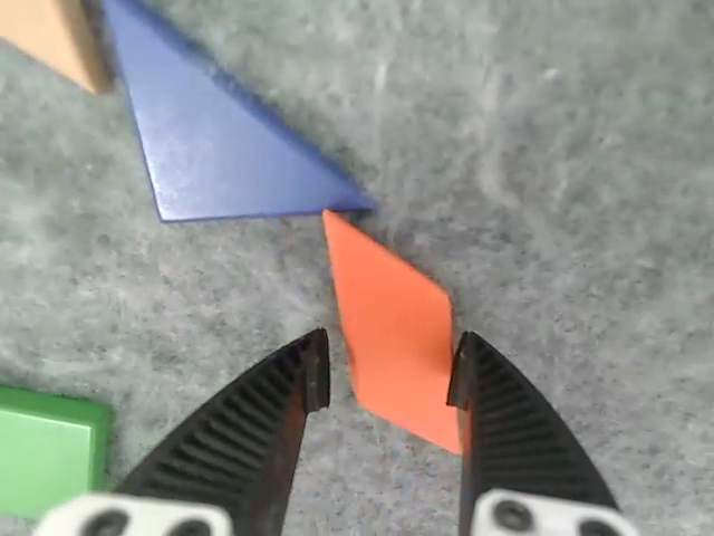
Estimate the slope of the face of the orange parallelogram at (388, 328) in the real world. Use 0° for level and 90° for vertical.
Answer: 2 degrees
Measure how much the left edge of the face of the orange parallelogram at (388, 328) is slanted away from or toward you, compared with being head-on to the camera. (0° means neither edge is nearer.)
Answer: toward me by 5 degrees
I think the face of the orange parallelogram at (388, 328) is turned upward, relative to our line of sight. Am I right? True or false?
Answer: false
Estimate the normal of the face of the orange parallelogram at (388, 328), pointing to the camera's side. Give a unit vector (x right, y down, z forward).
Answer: [0.02, 0.37, -0.93]
